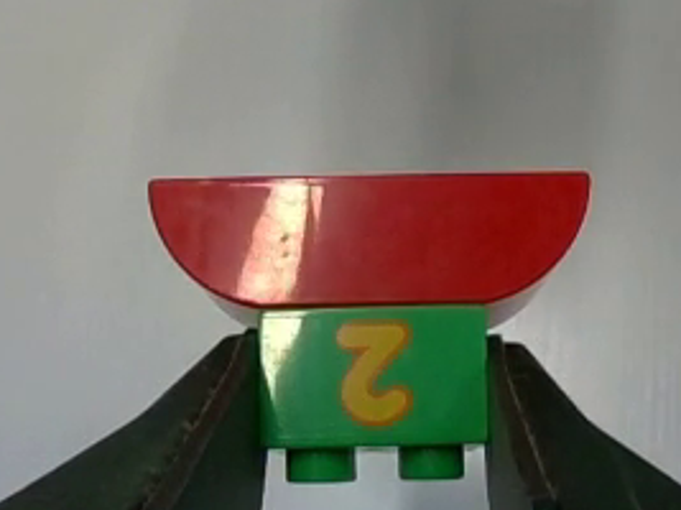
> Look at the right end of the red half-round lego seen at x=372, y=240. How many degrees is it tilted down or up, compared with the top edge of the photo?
1 degree down
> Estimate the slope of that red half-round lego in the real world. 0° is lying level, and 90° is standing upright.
7 degrees
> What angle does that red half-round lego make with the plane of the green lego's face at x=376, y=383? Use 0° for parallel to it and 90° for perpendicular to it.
0 degrees
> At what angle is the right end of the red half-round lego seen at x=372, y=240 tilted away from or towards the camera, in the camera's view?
1 degree towards
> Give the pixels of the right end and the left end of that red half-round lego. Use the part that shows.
x=588, y=242 and x=151, y=238
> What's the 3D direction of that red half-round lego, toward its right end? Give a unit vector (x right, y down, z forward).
(1.00, 0.01, -0.05)
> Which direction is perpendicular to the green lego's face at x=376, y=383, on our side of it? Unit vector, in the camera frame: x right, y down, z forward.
(-0.04, -0.14, -0.99)
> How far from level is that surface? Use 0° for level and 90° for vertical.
12 degrees
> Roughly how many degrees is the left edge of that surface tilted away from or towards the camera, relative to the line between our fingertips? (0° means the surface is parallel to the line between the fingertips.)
2 degrees towards
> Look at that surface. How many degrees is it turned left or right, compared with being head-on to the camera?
0 degrees
